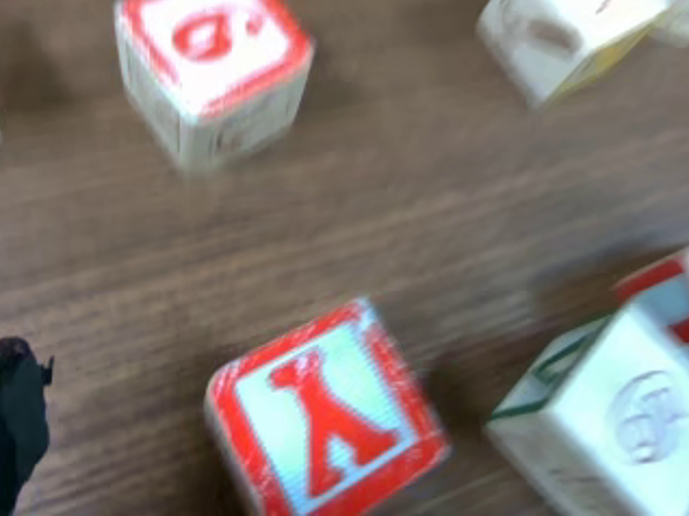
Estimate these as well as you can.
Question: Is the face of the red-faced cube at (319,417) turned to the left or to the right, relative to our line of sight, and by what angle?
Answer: to the right by 8°

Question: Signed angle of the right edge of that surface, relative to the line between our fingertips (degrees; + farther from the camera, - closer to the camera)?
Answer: 13

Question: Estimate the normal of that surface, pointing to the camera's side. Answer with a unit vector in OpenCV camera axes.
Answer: (0.17, -0.29, -0.94)

